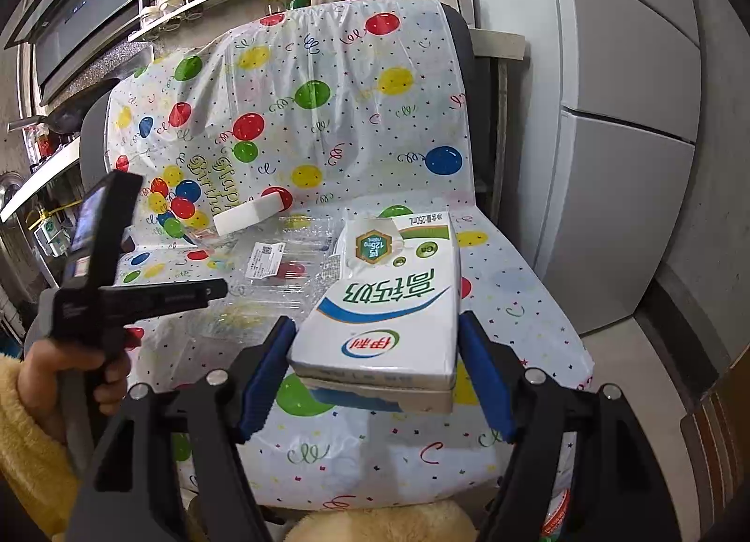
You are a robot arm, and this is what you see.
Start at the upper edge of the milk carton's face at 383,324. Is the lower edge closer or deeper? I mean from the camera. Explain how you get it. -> Normal (right, down, forward): [-0.18, -0.83, -0.53]
Result: Closer.
